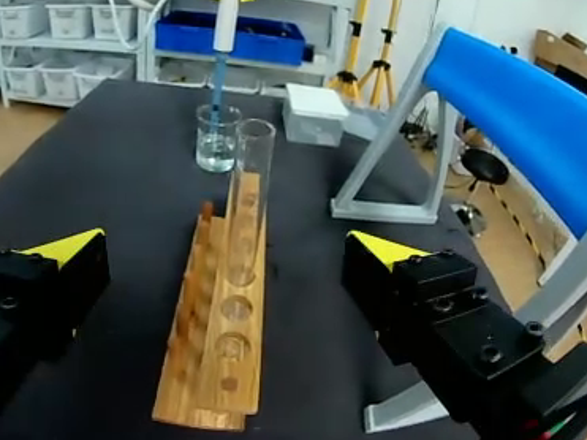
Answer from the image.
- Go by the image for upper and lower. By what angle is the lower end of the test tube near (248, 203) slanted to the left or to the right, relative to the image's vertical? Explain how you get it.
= Ends: lower (236, 285); upper (258, 119)
Result: left by 8 degrees
